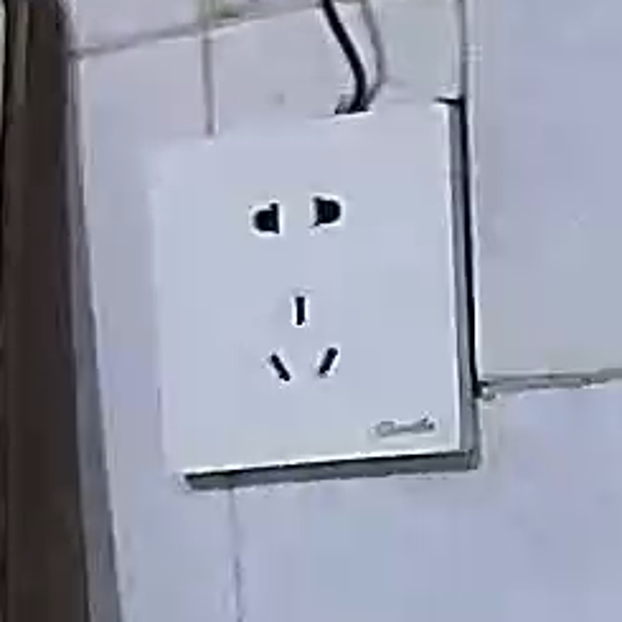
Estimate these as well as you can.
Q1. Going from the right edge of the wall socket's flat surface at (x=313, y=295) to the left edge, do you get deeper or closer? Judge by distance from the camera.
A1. Deeper.

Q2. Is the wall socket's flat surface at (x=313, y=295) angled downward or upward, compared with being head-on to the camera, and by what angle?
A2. Upward by 3 deg.

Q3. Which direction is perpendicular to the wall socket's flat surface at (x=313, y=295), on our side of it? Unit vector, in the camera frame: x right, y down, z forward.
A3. [-0.47, -0.04, -0.88]

